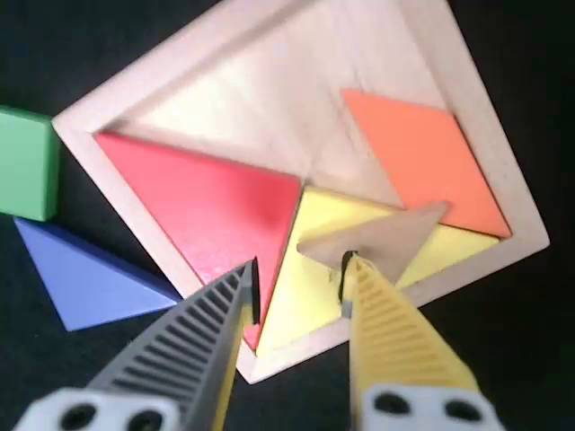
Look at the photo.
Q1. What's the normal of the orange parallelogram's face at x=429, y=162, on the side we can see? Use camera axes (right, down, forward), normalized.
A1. (-0.05, 0.34, -0.94)

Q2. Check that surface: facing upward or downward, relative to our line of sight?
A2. Downward

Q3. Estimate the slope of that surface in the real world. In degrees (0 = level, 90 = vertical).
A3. 3 deg

